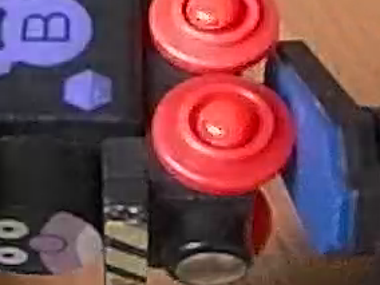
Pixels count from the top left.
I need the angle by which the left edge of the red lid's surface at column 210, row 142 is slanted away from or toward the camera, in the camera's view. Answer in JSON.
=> {"direction": "toward", "degrees": 2}
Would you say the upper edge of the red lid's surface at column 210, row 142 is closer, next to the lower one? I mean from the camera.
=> nope
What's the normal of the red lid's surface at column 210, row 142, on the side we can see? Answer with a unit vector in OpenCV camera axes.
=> (0.01, -0.41, -0.91)
